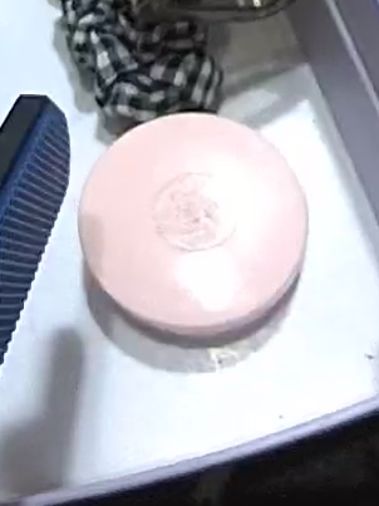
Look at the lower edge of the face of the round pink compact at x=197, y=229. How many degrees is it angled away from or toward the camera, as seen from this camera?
13 degrees toward the camera
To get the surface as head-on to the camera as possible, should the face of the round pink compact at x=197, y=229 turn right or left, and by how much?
turn it 3 degrees right
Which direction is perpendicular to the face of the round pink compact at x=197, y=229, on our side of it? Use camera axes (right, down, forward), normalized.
x=-0.06, y=-0.19, z=-0.98
